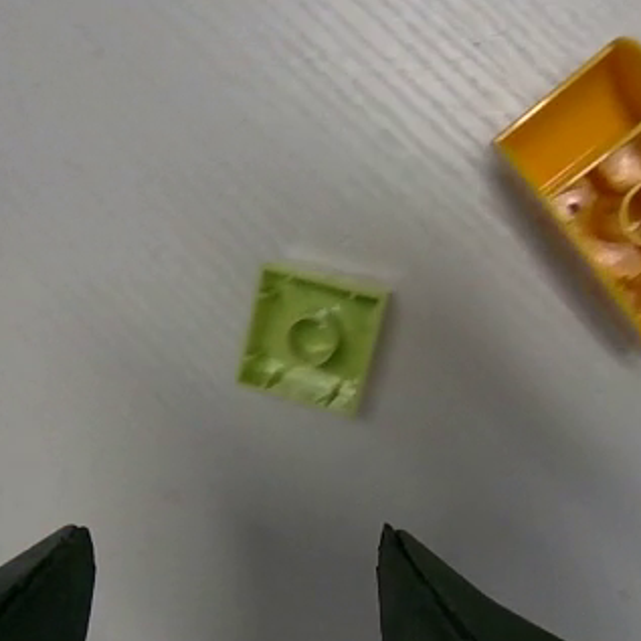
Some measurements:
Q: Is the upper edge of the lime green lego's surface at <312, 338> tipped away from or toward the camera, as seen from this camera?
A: toward the camera
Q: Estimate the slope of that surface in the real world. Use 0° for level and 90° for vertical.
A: 5 degrees
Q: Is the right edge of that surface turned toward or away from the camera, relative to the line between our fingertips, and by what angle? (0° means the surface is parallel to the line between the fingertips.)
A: toward the camera by 16 degrees
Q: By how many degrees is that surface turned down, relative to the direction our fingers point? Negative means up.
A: -31
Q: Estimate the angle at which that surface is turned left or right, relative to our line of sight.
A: left by 13 degrees
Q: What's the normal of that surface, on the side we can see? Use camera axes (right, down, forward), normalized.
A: [-0.21, 0.17, -0.96]
